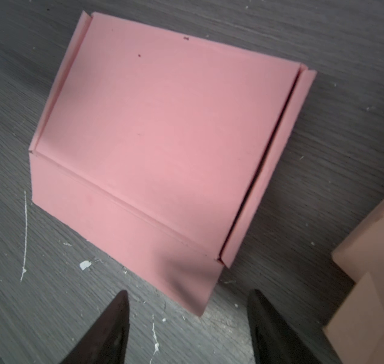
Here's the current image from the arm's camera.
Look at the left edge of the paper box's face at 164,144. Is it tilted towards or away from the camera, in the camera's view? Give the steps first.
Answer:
Normal (right, down, forward): [-0.26, -0.12, -0.96]
Result: away
